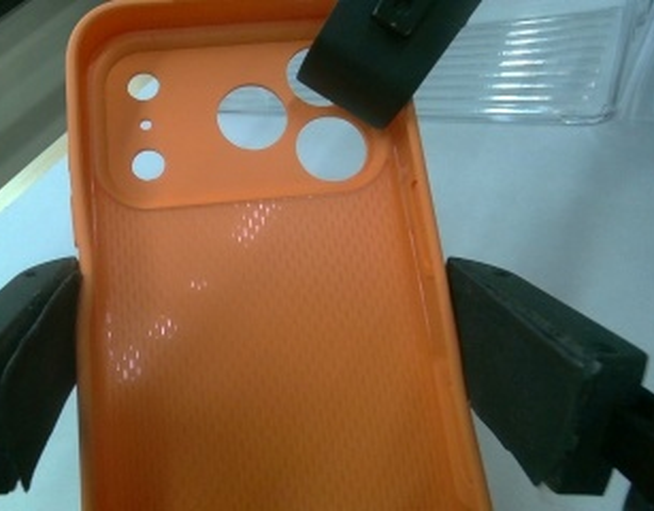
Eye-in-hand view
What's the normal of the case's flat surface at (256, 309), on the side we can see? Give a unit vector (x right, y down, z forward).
(0.23, -0.20, -0.95)
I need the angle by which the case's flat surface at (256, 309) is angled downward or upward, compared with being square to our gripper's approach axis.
29° up
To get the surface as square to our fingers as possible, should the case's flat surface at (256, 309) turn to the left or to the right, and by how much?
0°
